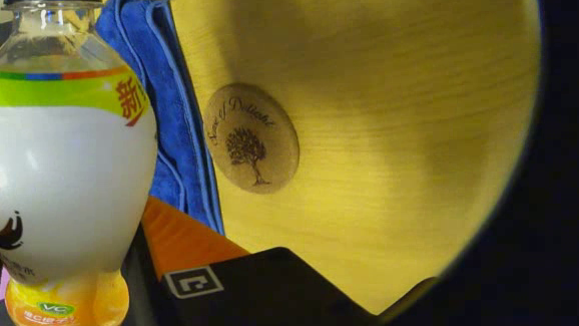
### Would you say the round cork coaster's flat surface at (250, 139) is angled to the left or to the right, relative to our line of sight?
Left.

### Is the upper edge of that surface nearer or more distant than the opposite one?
Nearer.

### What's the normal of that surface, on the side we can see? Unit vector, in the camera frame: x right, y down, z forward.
x=-0.59, y=0.44, z=-0.67

